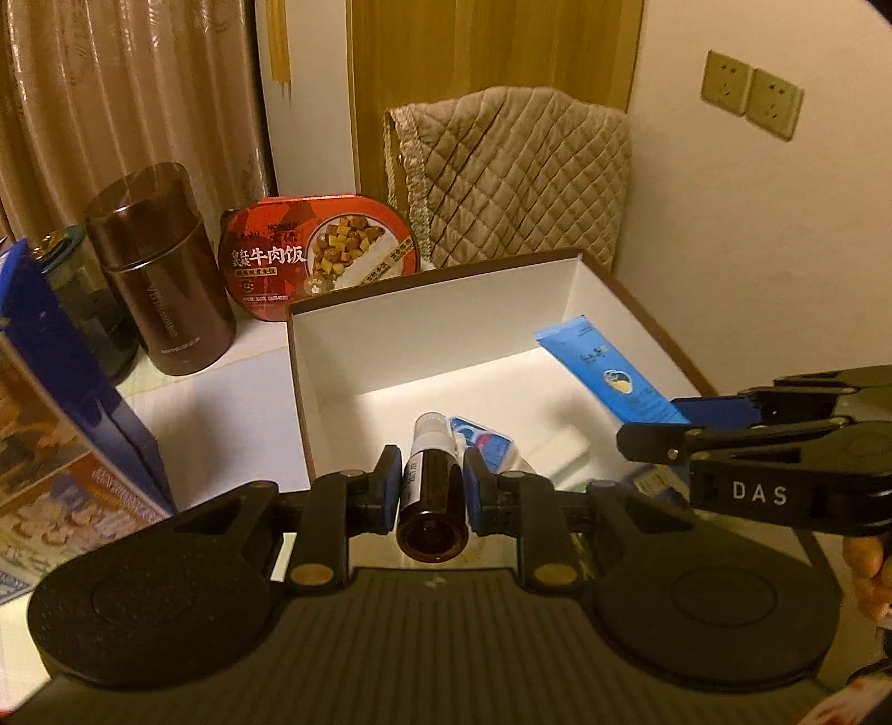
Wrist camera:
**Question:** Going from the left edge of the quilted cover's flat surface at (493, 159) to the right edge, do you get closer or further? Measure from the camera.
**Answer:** Further.

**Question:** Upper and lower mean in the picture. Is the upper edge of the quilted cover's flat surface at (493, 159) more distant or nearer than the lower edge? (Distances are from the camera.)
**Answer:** Nearer.

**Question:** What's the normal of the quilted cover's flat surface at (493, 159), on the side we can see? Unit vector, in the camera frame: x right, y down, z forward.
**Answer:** [0.51, 0.55, -0.66]

